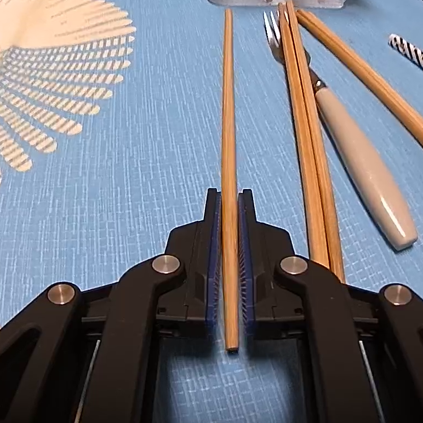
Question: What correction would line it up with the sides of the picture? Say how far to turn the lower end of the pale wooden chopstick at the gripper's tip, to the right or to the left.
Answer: Turn it left by 1 deg.

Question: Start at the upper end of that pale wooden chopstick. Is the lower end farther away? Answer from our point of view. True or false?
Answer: False.

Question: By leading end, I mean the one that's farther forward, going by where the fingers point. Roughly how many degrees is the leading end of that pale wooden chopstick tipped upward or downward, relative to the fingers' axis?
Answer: Up by 23 deg.

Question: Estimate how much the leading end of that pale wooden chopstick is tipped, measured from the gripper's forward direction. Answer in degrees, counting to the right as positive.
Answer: 0

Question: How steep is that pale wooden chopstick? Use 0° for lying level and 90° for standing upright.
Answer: 4 deg.

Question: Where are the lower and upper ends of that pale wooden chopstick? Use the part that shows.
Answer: <231, 350> and <227, 9>

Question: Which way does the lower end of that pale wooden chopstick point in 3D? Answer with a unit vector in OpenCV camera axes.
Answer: [-0.03, 0.82, -0.57]

